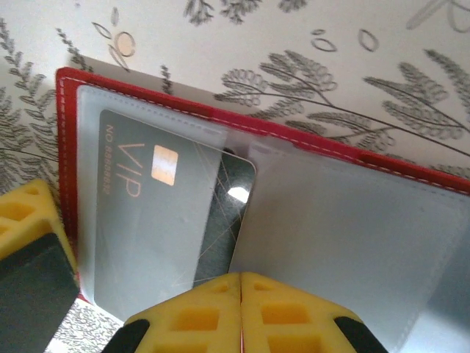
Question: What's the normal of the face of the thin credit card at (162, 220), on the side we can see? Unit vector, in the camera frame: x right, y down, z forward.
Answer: [-0.35, 0.30, -0.89]

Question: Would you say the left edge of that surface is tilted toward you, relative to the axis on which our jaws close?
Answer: no

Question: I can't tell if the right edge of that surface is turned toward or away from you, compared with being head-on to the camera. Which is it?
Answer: toward

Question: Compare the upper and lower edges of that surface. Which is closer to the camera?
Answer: upper

